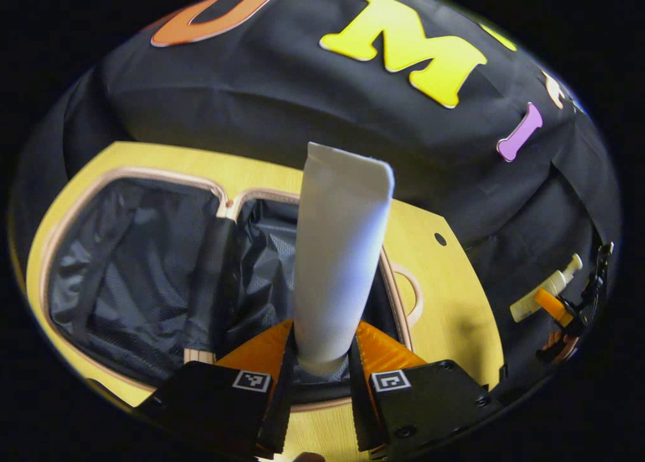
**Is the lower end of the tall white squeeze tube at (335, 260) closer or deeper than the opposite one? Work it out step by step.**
Ends: lower (314, 374); upper (351, 146)
Axis, upper to lower (right, down, forward): [-0.10, 0.93, 0.35]
Result: deeper

